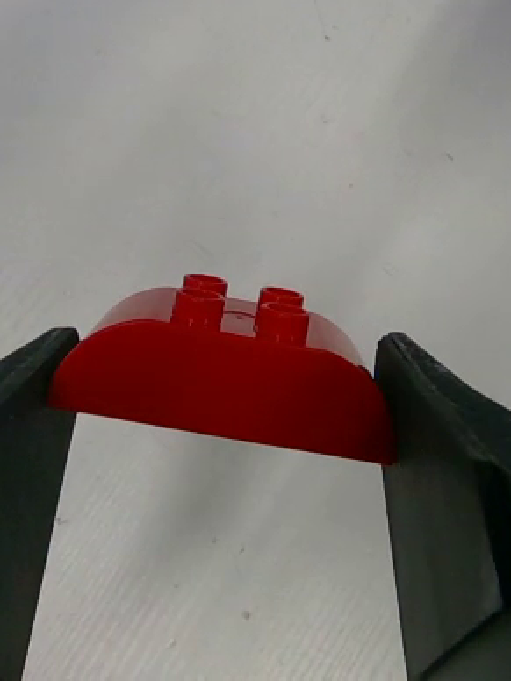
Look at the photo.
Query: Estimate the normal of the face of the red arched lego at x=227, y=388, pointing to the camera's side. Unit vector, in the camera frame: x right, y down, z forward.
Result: x=0.00, y=0.31, z=-0.95
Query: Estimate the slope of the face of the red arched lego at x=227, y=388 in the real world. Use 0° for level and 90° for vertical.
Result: 26 degrees
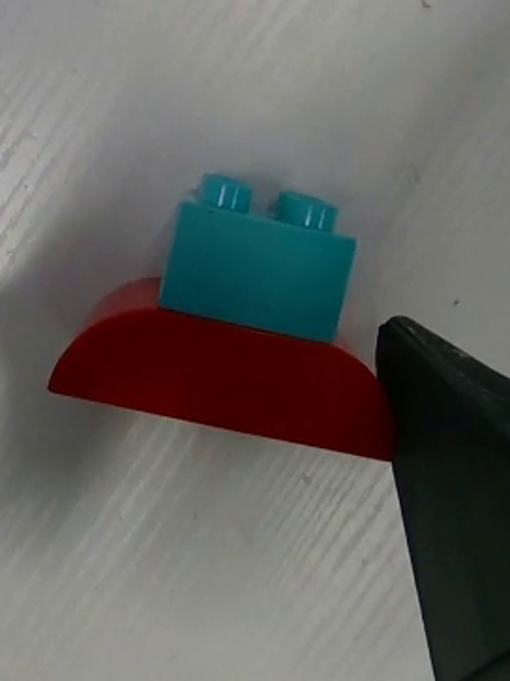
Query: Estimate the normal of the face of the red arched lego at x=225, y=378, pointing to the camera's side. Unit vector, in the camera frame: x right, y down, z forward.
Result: x=0.05, y=0.23, z=-0.97
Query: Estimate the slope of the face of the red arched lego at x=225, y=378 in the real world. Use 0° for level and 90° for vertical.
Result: 2 degrees
